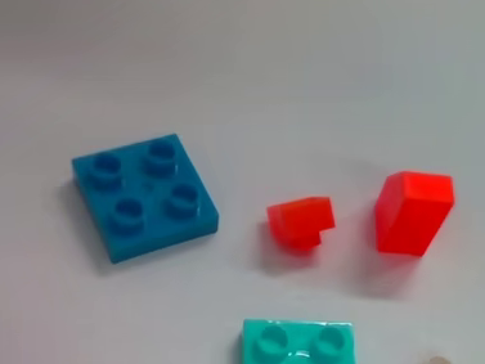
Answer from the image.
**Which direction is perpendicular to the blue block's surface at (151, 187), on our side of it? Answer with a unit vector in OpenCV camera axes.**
[0.12, -0.56, -0.82]

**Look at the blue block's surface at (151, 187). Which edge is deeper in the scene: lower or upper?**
The upper edge

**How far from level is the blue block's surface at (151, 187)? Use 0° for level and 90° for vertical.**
1°

